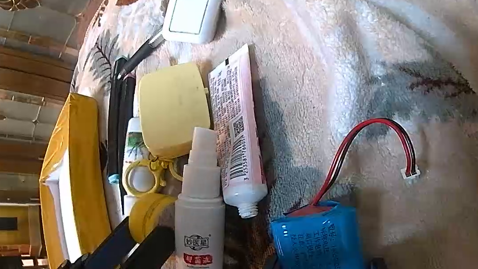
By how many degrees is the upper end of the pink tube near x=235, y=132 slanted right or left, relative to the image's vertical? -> 7° left
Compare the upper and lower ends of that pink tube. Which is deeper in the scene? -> the upper end
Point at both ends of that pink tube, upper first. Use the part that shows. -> x=227, y=46 and x=249, y=218
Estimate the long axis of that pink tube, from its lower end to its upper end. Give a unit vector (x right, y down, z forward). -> (-0.13, -0.85, 0.51)
